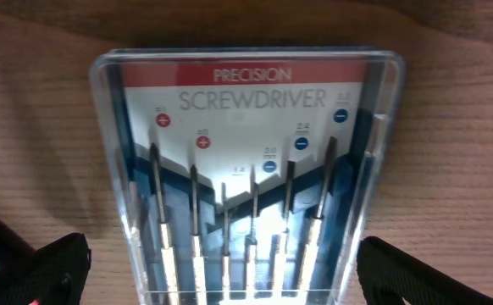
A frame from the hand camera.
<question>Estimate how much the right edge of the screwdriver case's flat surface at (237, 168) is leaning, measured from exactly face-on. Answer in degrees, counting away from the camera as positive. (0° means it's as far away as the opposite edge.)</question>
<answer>3</answer>
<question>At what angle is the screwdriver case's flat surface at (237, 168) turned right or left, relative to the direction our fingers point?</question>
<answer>0 deg</answer>
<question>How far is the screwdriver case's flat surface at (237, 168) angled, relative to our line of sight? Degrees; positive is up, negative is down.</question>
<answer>-26</answer>
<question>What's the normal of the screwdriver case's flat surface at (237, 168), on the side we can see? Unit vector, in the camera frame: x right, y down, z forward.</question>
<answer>(0.07, 0.39, -0.92)</answer>
